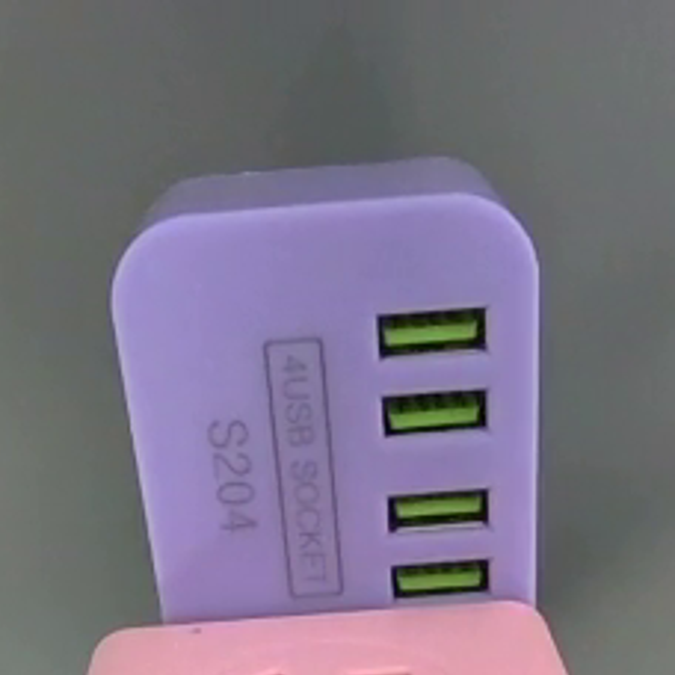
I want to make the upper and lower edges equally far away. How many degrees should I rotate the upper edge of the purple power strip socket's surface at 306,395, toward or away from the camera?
turn it away from the camera by 15 degrees

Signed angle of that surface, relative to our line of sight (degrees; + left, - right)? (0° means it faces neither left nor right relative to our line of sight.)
-1

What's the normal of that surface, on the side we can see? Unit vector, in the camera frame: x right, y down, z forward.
[0.04, 0.21, -0.98]

